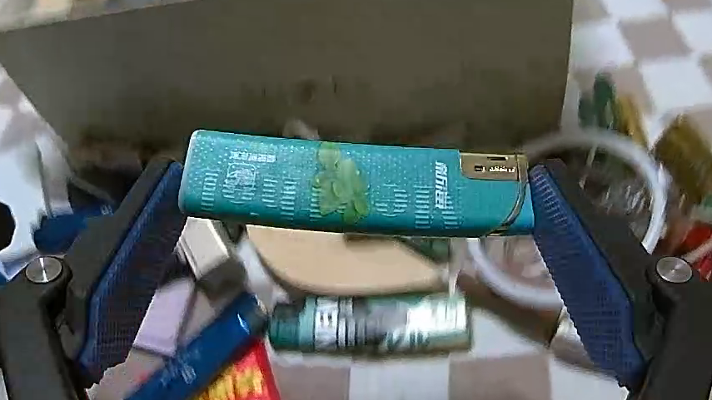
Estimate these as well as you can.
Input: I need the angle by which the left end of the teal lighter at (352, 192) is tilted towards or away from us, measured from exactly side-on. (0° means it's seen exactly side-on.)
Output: 4 deg towards us
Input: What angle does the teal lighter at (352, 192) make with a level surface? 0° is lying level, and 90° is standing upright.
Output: 15 deg
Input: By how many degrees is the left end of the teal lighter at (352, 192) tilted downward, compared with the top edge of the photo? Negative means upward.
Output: -3
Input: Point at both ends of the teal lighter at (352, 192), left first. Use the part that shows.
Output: (171, 177) and (534, 193)
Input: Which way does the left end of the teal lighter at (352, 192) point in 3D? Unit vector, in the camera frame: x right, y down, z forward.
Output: (-1.00, -0.04, -0.08)
